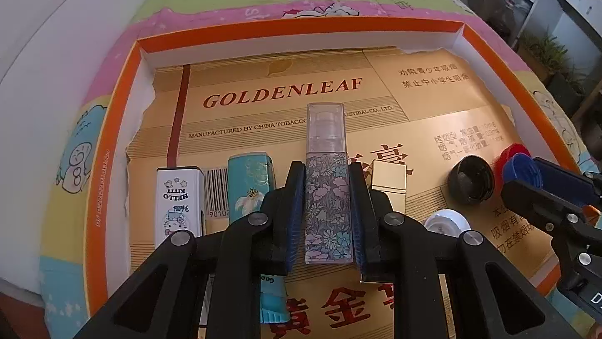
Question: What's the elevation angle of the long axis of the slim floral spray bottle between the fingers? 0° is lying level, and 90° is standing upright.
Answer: 6°.

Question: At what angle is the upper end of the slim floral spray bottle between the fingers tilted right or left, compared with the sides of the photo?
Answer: 2° left.

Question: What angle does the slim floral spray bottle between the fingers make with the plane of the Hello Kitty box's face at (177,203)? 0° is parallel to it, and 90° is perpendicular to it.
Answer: 1°.

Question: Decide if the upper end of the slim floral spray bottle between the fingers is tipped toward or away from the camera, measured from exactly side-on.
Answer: Away.

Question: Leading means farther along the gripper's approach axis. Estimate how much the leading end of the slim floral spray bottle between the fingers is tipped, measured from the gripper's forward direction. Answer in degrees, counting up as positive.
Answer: 38

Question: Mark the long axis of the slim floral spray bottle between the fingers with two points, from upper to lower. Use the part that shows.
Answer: (325,102) and (330,264)

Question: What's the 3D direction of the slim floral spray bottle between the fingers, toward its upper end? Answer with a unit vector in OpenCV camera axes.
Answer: (0.02, -0.93, 0.38)

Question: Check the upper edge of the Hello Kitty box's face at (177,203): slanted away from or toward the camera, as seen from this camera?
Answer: Away.

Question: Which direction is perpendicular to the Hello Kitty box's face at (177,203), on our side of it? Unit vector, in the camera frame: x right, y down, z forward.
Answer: (0.09, -0.39, -0.92)

